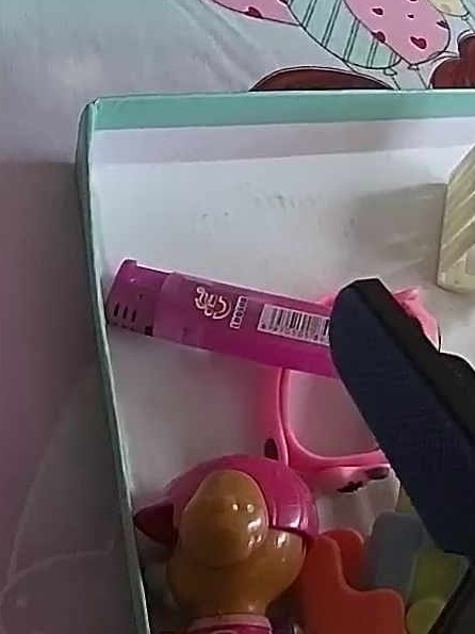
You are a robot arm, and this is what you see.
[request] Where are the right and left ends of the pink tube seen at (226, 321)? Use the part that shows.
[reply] (344, 347) and (108, 291)
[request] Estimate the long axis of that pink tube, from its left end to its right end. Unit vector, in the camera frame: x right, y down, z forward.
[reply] (0.97, 0.24, -0.08)
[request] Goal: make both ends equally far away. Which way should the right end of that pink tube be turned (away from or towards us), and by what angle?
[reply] Turn it 6° away from us.
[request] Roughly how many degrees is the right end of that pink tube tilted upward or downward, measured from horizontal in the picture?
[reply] 13° down.
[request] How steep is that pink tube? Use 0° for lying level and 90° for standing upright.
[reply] 19°.
